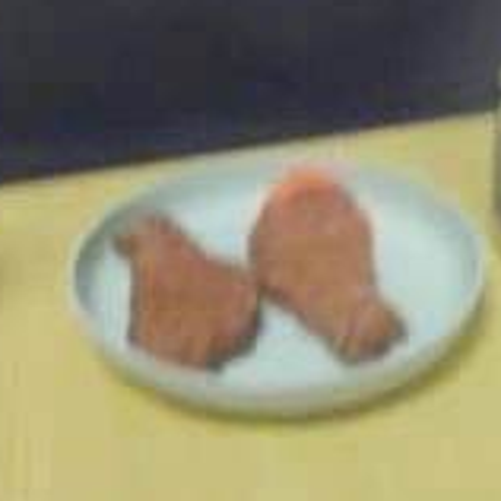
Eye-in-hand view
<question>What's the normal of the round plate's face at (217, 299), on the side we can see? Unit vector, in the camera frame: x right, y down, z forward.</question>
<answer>x=-0.12, y=-0.82, z=-0.56</answer>
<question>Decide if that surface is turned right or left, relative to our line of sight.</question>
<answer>left</answer>
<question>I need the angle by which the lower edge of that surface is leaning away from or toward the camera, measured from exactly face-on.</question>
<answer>toward the camera by 53°</answer>
